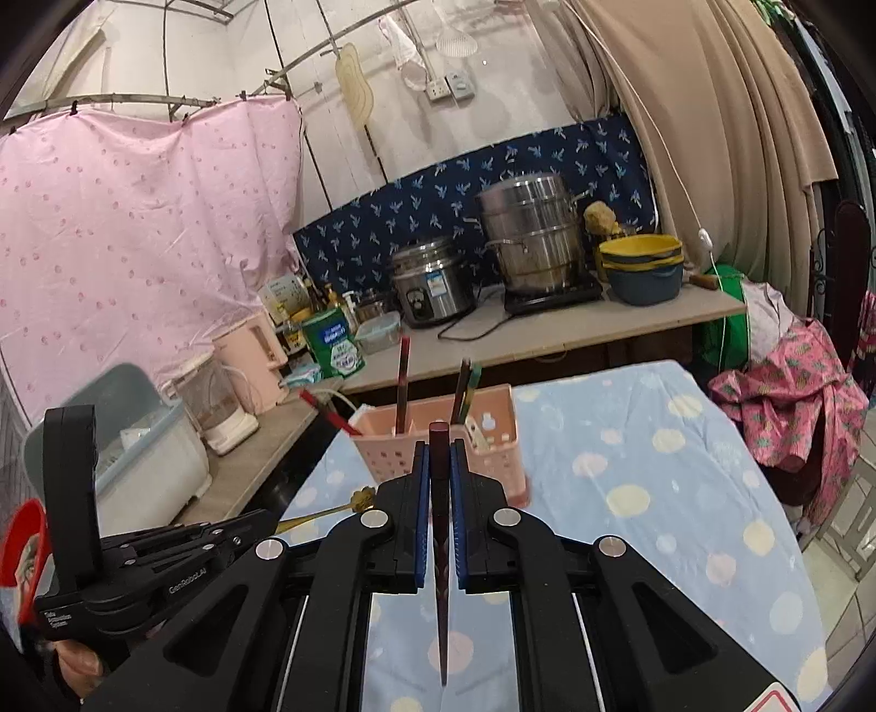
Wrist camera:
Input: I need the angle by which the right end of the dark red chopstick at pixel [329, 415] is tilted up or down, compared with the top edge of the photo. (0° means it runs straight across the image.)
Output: 37° down
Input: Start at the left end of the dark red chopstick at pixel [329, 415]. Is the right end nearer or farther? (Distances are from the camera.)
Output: farther
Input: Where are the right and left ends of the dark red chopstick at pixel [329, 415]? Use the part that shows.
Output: [360, 437] and [300, 392]
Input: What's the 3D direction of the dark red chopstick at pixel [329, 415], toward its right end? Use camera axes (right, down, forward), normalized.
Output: [0.60, 0.63, 0.49]
